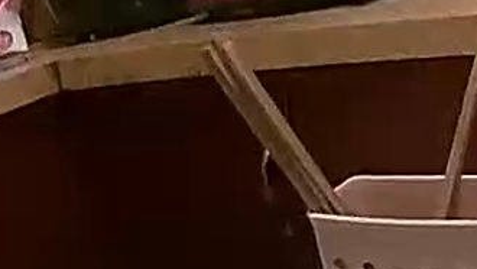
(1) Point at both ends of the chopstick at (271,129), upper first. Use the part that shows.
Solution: (209,40) and (335,217)
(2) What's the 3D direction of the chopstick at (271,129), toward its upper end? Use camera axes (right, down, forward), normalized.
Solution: x=-0.60, y=-0.78, z=-0.18
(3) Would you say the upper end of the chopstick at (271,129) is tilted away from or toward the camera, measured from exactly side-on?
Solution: toward
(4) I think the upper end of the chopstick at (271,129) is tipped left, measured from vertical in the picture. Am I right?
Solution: yep
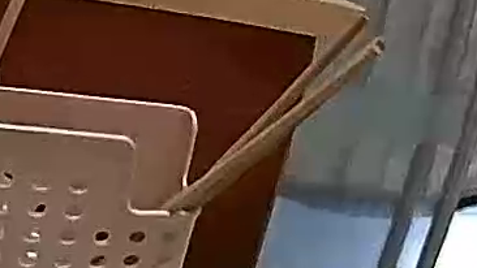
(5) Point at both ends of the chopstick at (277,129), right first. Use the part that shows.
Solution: (382,41) and (169,214)
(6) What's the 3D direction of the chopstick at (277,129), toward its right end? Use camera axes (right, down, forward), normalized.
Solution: x=0.76, y=-0.61, z=-0.24
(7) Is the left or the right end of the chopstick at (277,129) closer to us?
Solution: right
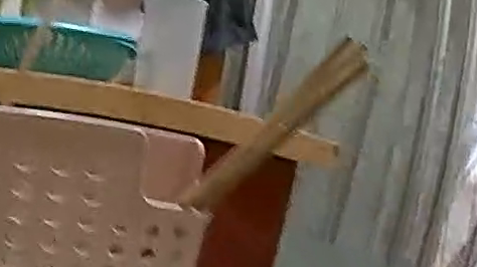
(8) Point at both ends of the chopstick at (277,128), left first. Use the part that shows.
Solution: (189,212) and (364,47)
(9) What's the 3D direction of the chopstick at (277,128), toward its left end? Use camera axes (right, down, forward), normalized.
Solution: x=-0.70, y=0.71, z=0.09
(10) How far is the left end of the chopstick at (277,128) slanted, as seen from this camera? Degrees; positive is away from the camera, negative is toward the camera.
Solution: 2
